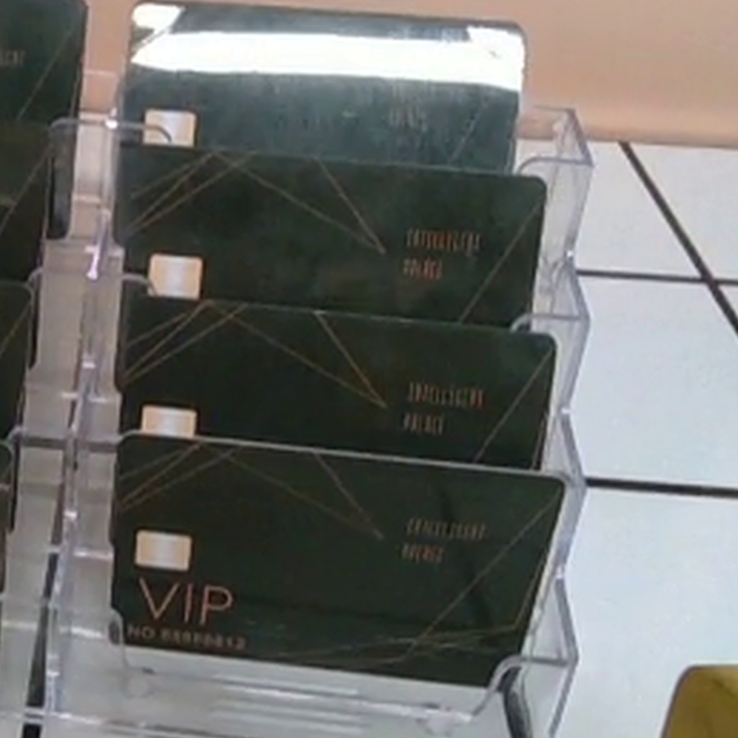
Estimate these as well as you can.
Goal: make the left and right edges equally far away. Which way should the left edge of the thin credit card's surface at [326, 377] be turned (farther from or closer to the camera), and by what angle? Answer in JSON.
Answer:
{"turn": "farther", "degrees": 7}
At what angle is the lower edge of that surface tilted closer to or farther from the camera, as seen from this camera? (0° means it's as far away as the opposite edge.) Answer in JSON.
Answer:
{"direction": "closer", "degrees": 1}
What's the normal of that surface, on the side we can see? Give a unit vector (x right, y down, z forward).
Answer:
[0.16, -0.02, -0.99]
